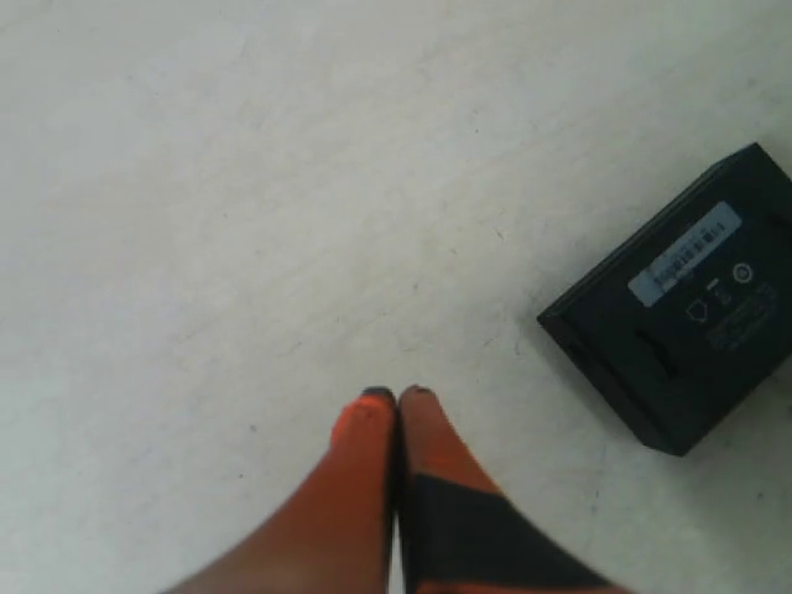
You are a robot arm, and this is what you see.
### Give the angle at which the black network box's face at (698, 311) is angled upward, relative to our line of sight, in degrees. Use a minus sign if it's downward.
5

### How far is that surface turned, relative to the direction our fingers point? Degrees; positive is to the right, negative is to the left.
4

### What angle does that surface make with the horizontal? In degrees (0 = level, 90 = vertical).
1 degree

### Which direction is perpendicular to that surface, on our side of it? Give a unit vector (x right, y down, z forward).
x=0.06, y=-0.10, z=-0.99

